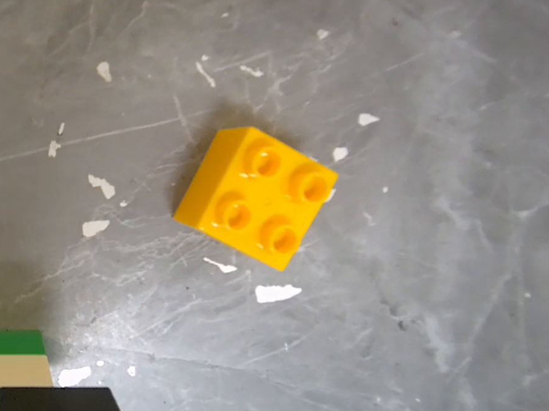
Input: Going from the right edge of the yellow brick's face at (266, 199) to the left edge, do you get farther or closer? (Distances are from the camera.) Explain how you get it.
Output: Normal (right, down, forward): x=0.60, y=0.12, z=-0.79
Result: closer
